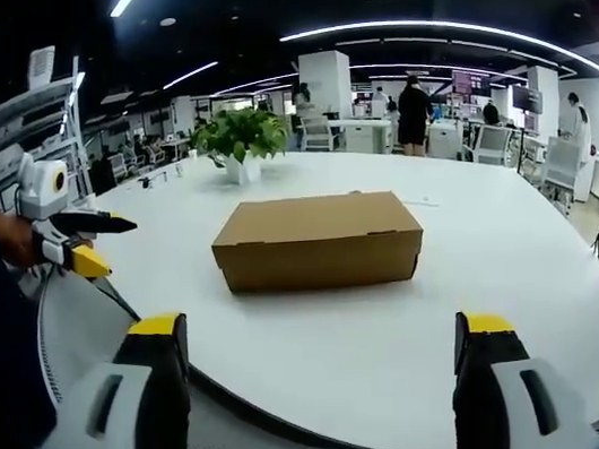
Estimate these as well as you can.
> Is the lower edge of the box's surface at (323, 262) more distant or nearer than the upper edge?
more distant
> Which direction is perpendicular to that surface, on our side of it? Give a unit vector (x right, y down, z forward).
(-0.06, 0.48, -0.88)
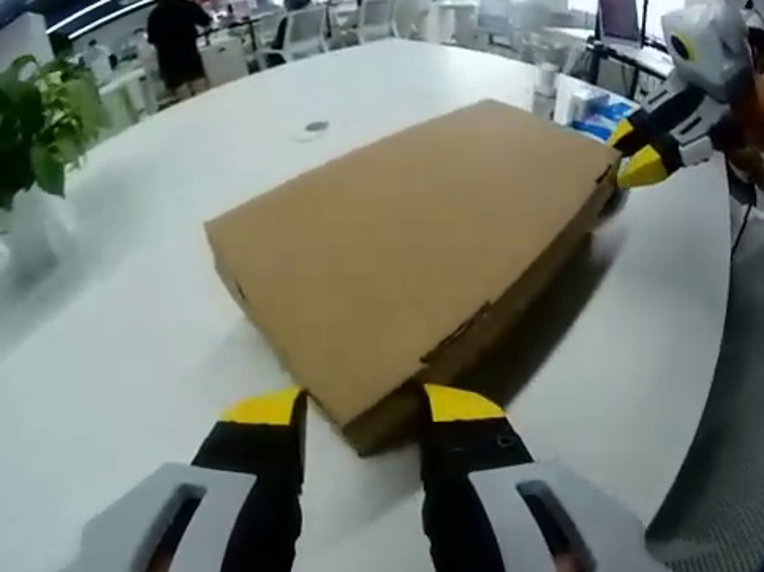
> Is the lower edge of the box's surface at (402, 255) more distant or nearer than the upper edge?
nearer
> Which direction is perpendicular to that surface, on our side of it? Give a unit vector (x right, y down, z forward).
(-0.03, -0.62, -0.78)
